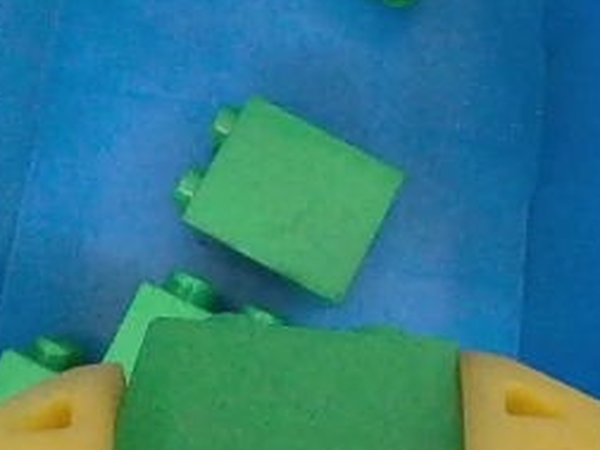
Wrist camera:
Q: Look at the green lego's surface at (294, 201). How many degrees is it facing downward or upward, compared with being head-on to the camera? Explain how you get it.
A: Normal (right, down, forward): (0.05, -0.19, -0.98)
Result: 12 deg upward.
